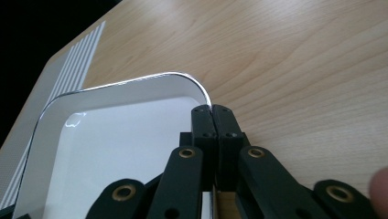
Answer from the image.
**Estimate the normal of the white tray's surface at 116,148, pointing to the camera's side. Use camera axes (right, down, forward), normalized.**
x=-0.28, y=-0.38, z=-0.88

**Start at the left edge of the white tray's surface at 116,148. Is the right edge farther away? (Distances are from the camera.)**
no

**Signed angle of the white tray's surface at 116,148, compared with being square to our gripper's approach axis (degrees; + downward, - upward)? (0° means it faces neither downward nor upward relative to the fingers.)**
-41

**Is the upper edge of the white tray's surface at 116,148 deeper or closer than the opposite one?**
deeper

